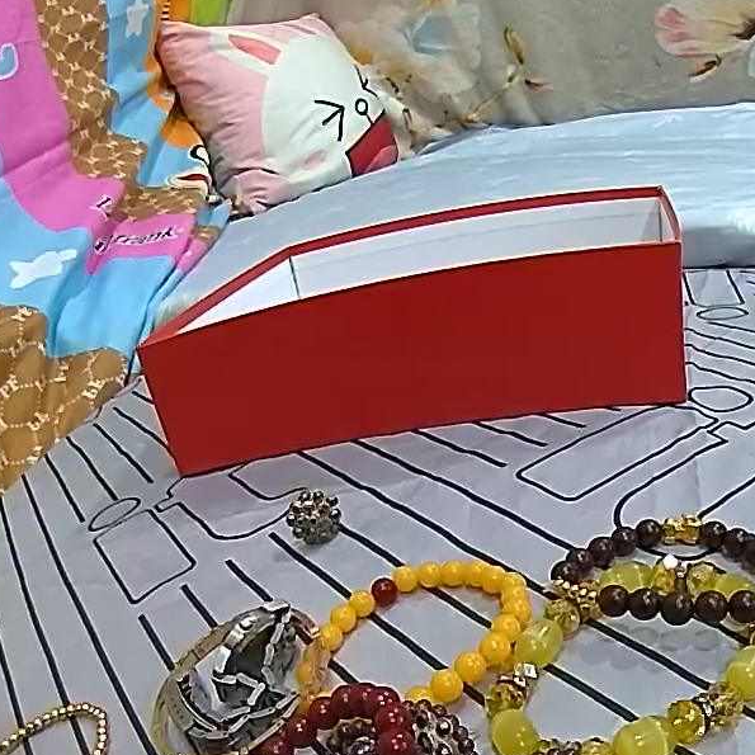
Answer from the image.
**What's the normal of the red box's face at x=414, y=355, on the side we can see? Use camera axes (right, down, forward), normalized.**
x=-0.25, y=0.39, z=-0.89

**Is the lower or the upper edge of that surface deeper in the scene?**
lower

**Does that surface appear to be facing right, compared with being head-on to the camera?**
no

